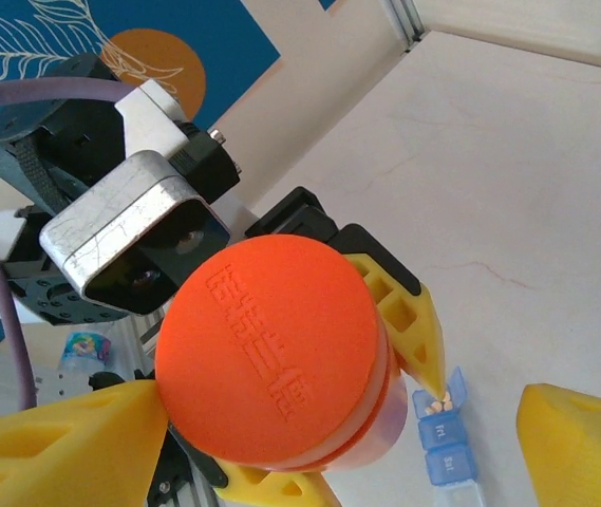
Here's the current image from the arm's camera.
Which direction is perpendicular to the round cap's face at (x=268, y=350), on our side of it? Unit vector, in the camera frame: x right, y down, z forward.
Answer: (-0.22, -0.38, -0.90)
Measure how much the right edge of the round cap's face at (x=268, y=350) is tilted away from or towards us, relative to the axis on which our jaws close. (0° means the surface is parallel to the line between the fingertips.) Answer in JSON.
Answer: {"direction": "towards", "degrees": 8}
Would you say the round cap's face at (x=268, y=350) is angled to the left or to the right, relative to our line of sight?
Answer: Left.
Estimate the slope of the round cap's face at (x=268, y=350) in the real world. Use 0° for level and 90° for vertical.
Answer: 25°.
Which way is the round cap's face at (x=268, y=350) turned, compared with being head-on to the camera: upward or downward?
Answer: Up.
